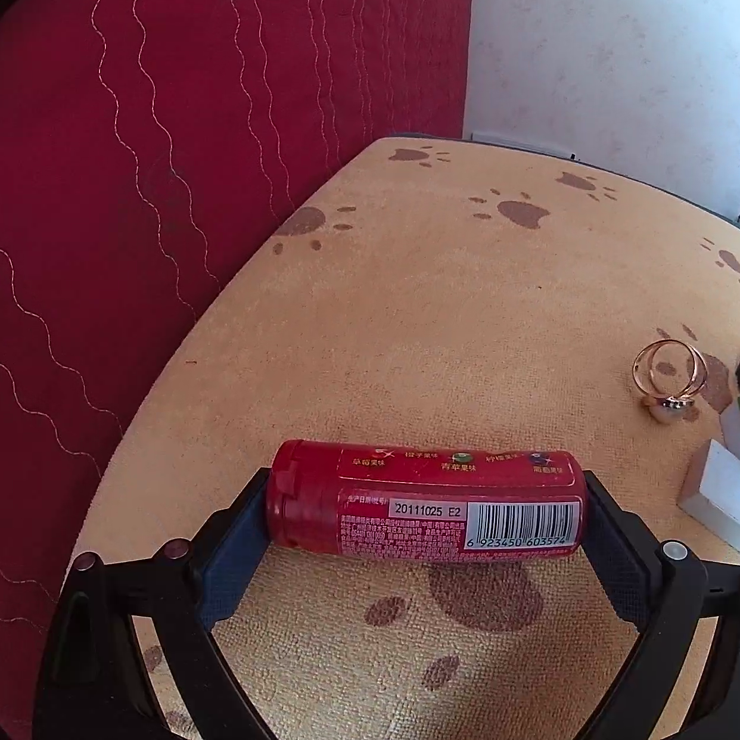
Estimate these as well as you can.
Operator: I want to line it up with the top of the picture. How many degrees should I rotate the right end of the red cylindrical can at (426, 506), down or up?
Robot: turn it 3° up
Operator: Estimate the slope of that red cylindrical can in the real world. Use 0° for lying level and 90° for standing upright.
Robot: 1°
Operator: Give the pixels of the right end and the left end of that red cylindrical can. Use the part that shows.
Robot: (586, 506) and (266, 488)
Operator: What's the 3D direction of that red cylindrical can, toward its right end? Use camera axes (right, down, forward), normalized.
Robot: x=0.99, y=0.07, z=-0.13
